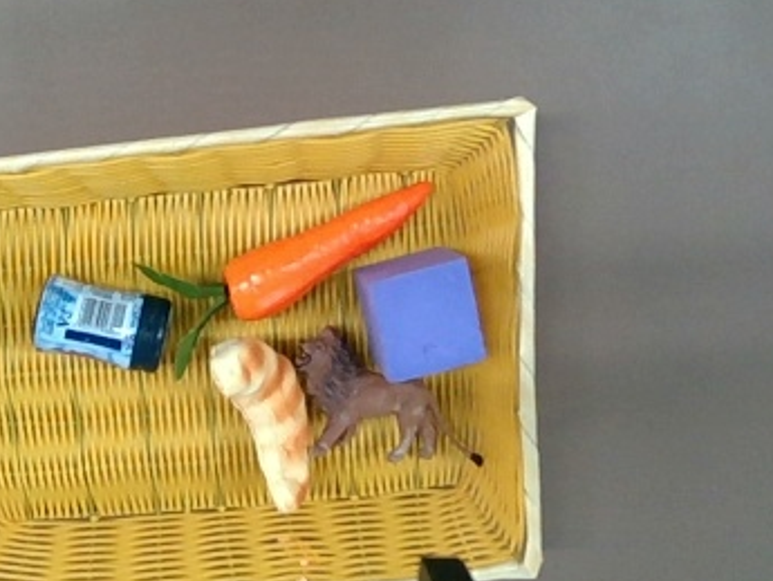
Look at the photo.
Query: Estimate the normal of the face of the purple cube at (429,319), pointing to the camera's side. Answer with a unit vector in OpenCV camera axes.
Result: (0.16, 0.15, -0.98)
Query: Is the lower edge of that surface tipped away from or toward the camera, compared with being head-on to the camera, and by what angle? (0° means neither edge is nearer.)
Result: away from the camera by 11 degrees
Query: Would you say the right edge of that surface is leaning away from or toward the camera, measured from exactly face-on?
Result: away from the camera
